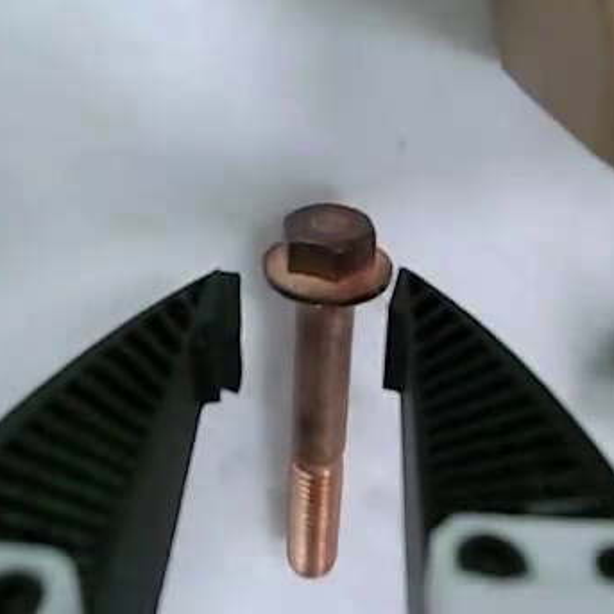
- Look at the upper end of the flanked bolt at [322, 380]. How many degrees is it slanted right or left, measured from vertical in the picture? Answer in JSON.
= {"direction": "right", "degrees": 3}
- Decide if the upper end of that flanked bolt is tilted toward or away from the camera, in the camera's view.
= toward
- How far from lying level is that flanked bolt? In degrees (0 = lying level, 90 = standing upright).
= 17 deg
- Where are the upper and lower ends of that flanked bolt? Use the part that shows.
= [332, 204] and [311, 577]
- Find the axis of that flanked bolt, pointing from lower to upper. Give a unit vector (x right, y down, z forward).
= x=0.03, y=-0.72, z=-0.69
